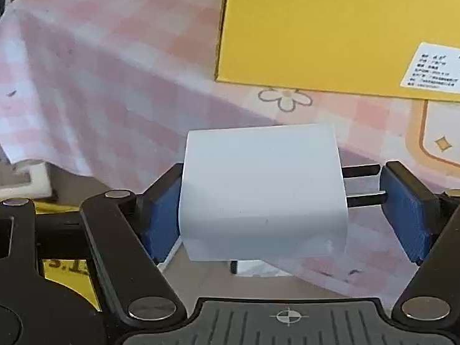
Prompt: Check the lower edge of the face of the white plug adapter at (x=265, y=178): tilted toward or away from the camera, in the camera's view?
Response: Toward.

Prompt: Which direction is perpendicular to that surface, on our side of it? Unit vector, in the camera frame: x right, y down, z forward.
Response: (-0.07, -0.58, -0.81)

